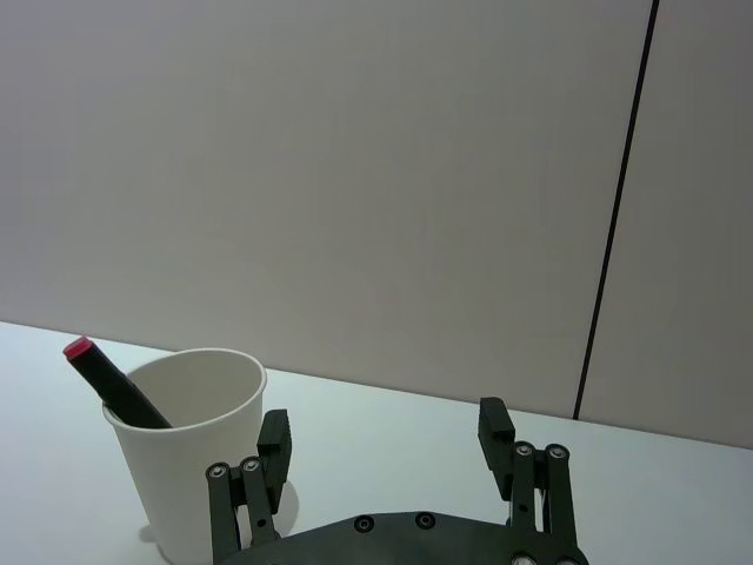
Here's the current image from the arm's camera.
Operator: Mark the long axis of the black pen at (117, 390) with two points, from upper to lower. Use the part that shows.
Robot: (70, 344) and (161, 435)
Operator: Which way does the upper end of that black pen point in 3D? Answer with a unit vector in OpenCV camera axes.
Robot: x=-0.47, y=-0.79, z=-0.40
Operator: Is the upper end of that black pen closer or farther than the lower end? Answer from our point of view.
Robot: Closer
